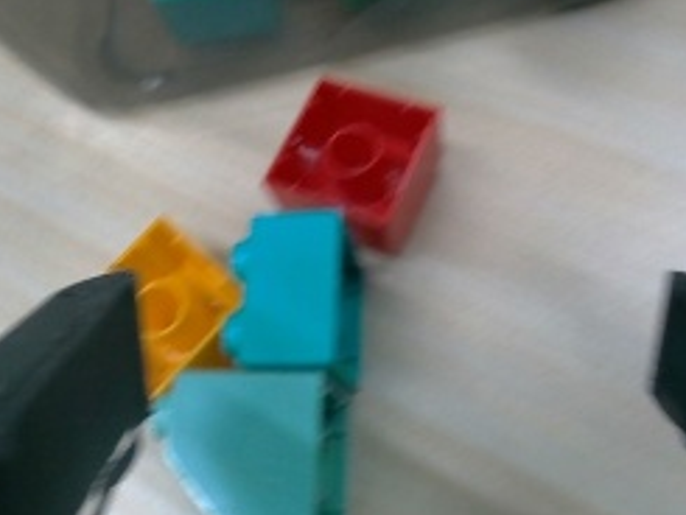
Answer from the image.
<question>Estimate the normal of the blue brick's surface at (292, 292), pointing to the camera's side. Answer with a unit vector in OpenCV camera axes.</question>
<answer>[-0.20, -0.36, -0.91]</answer>
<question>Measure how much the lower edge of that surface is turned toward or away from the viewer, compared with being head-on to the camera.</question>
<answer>Toward by 19 degrees.</answer>
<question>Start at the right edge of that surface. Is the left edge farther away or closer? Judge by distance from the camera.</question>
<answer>Farther away.</answer>
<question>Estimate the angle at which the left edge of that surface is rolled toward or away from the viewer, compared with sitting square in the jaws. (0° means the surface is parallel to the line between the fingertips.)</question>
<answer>Away by 12 degrees.</answer>
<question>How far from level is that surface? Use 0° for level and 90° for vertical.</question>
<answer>1 degree.</answer>
